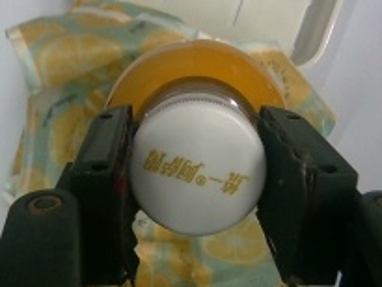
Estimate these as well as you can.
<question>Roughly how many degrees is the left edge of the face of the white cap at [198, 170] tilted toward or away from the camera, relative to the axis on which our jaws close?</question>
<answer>away from the camera by 3 degrees</answer>
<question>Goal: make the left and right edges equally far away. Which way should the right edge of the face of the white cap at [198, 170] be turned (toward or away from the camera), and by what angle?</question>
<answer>turn it toward the camera by 3 degrees</answer>
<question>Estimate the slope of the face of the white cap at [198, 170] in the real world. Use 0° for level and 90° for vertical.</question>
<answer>9 degrees</answer>
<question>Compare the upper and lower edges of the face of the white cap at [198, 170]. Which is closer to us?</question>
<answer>the upper edge</answer>
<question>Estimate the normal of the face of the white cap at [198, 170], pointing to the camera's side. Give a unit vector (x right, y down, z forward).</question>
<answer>(0.03, 0.26, -0.96)</answer>
